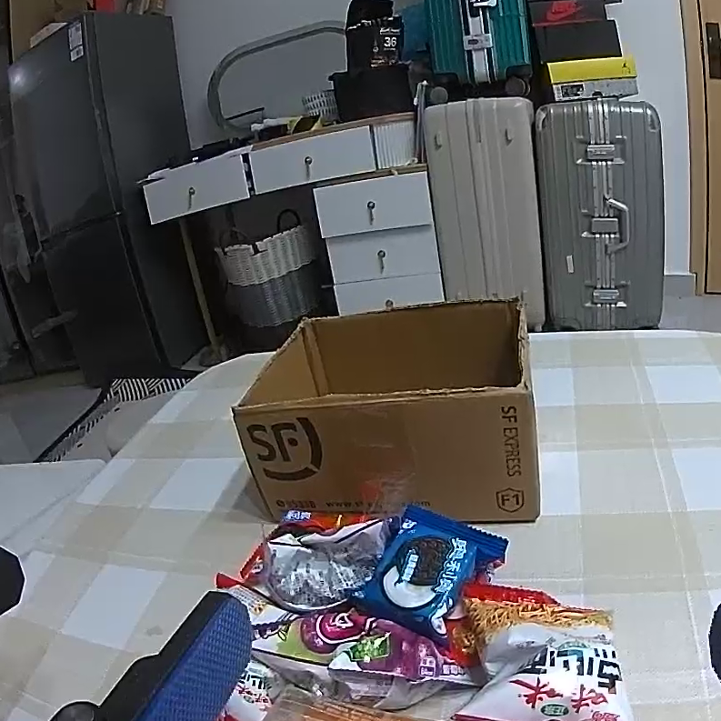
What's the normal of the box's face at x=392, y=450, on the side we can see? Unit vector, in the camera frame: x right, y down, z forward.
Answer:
[-0.27, 0.39, -0.88]
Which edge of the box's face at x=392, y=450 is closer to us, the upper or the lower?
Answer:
upper
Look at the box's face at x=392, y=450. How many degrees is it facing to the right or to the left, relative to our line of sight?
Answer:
left by 14°
